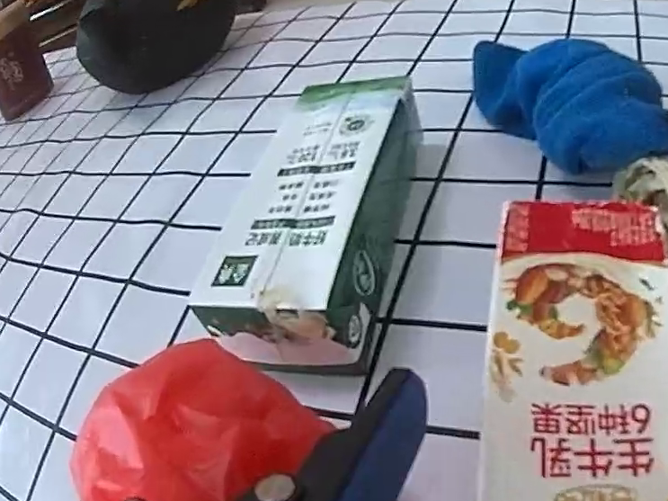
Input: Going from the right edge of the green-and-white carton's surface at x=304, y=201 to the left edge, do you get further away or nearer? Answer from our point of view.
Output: Further away.
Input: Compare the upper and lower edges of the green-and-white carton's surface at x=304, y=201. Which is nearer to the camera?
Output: Lower.
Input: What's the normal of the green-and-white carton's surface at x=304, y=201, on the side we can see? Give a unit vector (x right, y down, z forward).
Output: [-0.31, -0.68, -0.67]
